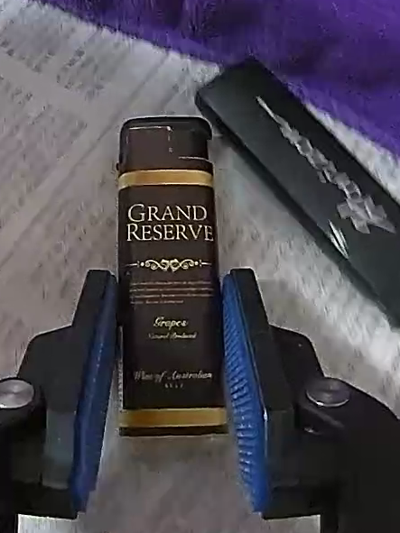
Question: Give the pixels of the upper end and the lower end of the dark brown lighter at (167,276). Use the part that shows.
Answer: (166,117) and (168,434)

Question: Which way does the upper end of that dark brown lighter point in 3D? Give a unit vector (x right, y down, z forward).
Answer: [-0.03, -0.96, 0.28]

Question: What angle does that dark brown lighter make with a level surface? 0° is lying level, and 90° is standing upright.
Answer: 2°

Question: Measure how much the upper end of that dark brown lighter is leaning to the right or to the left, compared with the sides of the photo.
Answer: 0°

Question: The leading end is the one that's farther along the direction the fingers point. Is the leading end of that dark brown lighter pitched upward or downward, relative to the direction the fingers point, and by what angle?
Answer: 47° upward

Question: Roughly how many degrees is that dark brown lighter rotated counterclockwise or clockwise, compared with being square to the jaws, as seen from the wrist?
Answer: 1° counterclockwise

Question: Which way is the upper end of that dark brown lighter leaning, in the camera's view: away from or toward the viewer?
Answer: away from the viewer

